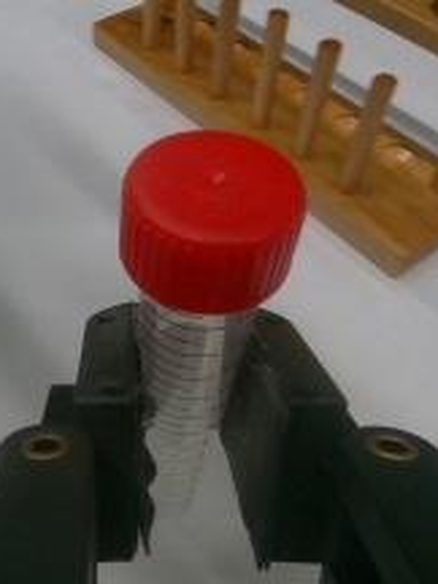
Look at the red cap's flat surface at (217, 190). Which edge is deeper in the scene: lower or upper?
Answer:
upper
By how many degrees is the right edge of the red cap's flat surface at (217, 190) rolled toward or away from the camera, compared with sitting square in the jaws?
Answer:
toward by 1 degree
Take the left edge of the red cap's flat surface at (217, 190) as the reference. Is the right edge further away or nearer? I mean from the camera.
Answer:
further away
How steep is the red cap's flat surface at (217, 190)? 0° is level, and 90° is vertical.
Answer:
1 degree
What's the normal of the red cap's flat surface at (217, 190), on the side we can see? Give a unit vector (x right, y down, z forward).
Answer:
(0.12, -0.61, -0.78)
